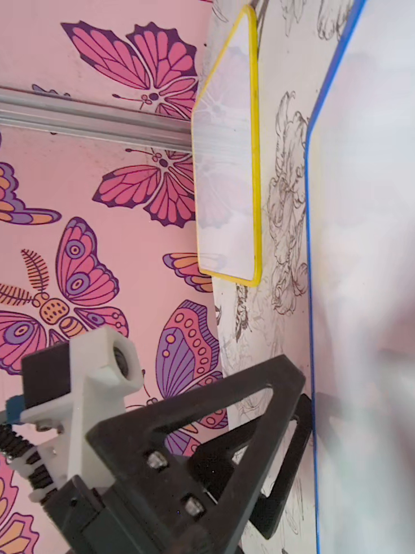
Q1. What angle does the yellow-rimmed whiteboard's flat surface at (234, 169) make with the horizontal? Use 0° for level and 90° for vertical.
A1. 1 deg

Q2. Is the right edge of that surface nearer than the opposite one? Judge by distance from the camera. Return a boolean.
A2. True

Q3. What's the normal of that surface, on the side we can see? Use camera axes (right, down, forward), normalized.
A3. [-0.98, 0.03, -0.18]

